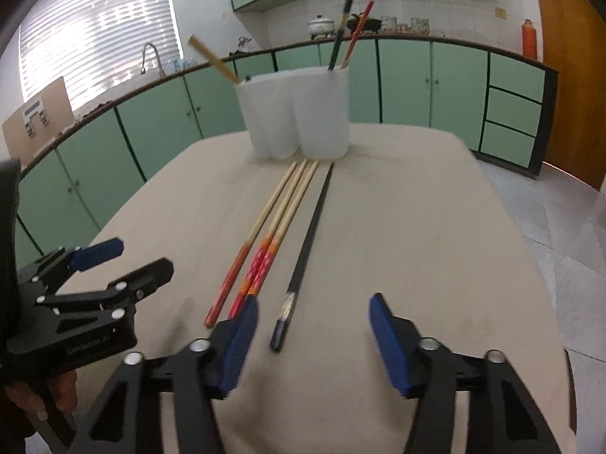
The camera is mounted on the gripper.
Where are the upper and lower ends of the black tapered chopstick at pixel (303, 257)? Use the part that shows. (333, 162) and (274, 351)
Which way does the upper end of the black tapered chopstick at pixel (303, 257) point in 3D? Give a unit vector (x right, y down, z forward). (0.23, -0.65, 0.72)
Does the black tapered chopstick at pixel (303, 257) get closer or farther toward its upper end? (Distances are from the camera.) Farther.
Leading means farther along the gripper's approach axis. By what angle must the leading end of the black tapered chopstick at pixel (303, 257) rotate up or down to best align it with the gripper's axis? Turn it down by 29°.
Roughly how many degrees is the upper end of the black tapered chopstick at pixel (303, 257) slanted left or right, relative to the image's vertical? Right by 17°.
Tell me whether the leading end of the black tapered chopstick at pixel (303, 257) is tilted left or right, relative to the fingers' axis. Right.
